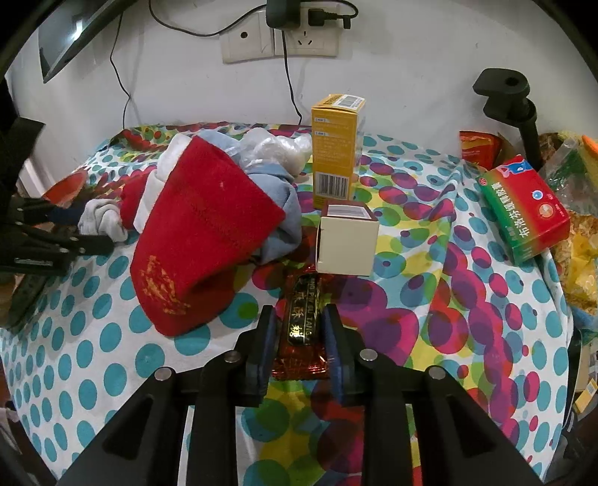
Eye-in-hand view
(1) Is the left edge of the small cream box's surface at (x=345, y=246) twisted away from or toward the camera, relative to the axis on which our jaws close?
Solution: away from the camera
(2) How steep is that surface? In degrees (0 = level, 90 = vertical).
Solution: 56°
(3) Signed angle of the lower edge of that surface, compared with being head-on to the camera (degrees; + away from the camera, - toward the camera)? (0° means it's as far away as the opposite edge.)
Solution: 15
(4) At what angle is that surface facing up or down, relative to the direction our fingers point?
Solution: 3° down
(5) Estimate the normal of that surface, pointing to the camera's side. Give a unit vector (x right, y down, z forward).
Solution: [-0.14, 0.25, -0.96]
